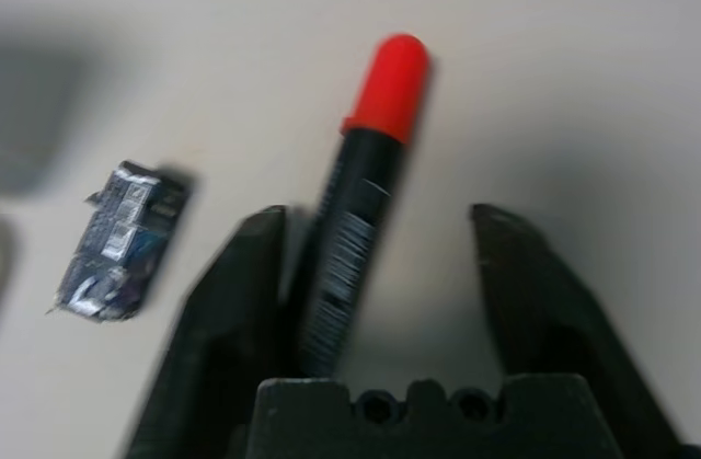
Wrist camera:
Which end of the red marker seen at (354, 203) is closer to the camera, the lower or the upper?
The lower end.
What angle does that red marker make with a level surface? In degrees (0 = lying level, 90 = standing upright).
2°.
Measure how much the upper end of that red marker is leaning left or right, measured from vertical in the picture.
Right by 19°.
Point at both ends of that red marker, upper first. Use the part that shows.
(410, 35) and (297, 372)
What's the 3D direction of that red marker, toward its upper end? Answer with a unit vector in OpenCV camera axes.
x=0.31, y=-0.94, z=0.14
